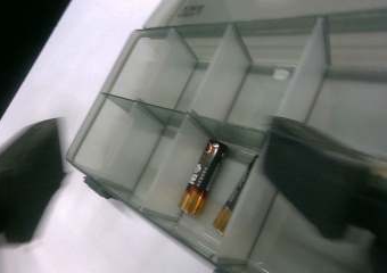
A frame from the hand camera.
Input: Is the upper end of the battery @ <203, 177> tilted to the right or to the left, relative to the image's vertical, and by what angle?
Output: to the right by 24 degrees
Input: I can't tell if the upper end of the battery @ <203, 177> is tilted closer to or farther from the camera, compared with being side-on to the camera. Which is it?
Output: farther from the camera
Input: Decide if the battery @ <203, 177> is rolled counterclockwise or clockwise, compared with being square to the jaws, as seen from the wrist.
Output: clockwise
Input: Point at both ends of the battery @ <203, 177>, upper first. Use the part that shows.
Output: <219, 141> and <186, 213>
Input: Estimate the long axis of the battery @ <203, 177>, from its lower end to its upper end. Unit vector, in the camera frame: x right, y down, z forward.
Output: [0.41, -0.86, 0.32]
